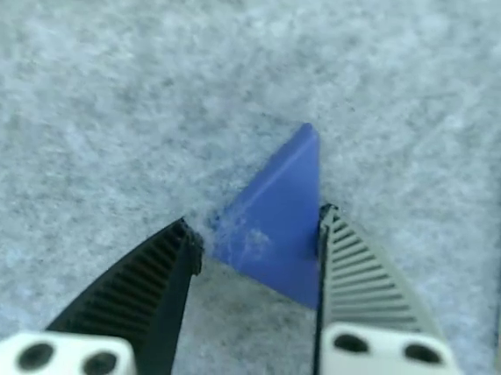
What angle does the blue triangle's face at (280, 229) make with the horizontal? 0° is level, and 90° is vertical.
6 deg

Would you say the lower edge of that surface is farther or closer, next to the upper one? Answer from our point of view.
Farther

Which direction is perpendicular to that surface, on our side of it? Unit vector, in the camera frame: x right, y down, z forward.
[0.03, 0.49, -0.87]

